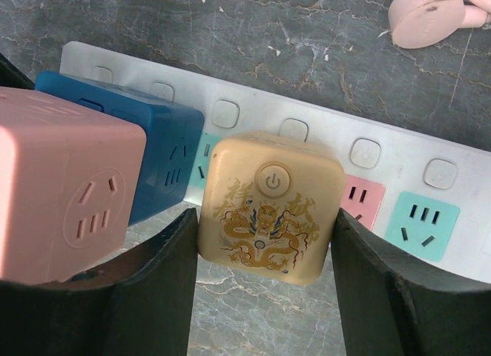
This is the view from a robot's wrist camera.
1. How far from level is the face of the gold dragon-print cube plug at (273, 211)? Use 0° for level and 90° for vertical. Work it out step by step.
Normal (right, down, forward): x=-0.13, y=0.17, z=-0.98
Up: x=-0.23, y=0.15, z=-0.96
Result: 6 deg
